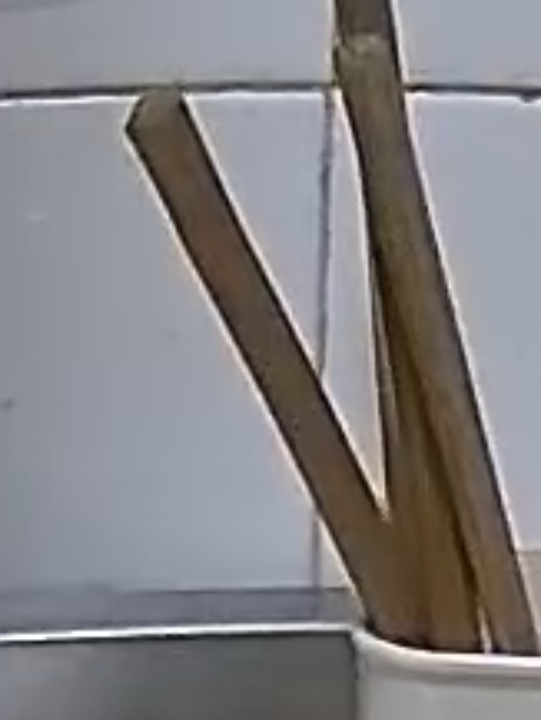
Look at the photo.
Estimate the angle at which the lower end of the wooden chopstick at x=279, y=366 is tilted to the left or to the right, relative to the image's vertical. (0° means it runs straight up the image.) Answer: right by 26 degrees
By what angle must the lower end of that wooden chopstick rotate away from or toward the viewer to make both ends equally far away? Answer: turn it toward the viewer by 24 degrees
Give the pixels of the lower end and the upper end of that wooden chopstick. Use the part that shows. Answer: x=412, y=640 and x=145, y=95
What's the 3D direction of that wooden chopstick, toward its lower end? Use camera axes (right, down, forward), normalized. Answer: (0.40, 0.83, 0.39)
